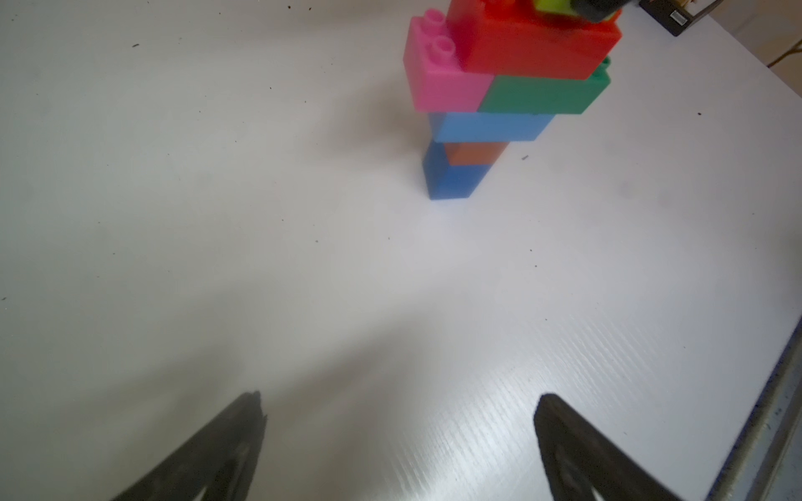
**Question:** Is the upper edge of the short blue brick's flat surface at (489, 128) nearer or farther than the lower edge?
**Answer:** Nearer.

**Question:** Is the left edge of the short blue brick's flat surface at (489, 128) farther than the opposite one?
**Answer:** No.

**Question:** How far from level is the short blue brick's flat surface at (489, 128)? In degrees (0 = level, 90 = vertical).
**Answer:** 87°.

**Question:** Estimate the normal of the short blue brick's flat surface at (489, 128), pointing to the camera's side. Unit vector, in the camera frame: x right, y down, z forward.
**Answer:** x=0.17, y=0.91, z=-0.36

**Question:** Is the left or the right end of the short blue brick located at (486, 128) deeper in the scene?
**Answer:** The right end.

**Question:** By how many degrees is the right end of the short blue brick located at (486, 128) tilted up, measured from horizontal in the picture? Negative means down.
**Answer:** 1

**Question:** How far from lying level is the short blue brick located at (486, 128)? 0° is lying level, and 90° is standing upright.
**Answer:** 2°.

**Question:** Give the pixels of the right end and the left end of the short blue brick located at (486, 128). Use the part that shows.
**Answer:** (552, 126) and (428, 129)

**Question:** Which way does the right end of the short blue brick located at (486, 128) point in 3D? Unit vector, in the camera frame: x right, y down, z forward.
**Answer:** x=0.97, y=-0.10, z=0.20

